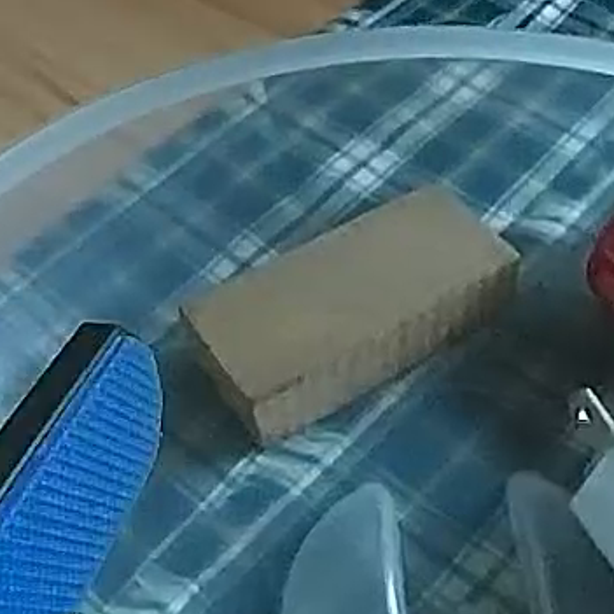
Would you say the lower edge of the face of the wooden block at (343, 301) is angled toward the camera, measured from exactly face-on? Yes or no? yes
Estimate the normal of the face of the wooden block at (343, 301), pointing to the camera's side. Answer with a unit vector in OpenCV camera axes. x=-0.05, y=-0.60, z=-0.80
